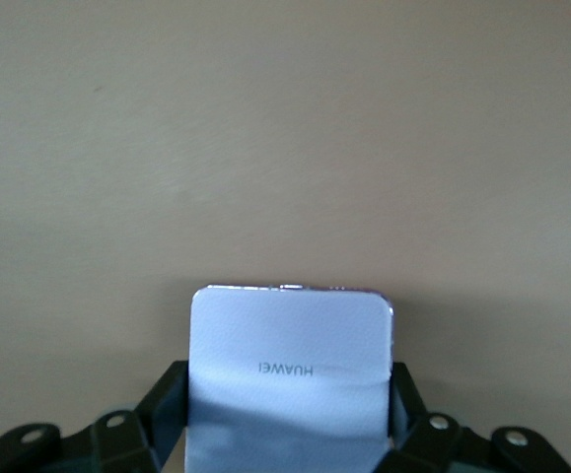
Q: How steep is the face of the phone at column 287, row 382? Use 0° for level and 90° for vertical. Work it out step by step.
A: Normal (right, down, forward): (-0.13, -0.09, -0.99)
Up: (-0.03, -0.02, -1.00)
Result: 7°
